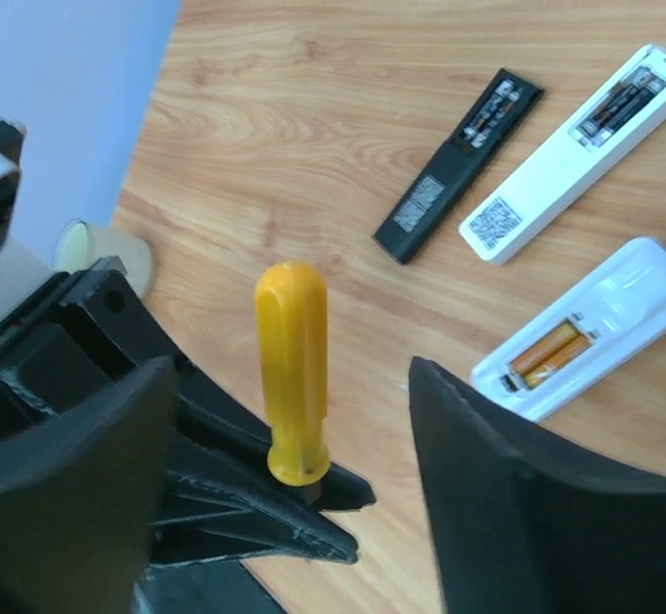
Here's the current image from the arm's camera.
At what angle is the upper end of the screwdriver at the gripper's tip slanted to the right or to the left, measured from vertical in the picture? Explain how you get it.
Ends: upper (287, 261); lower (299, 502)
Result: 3 degrees to the left
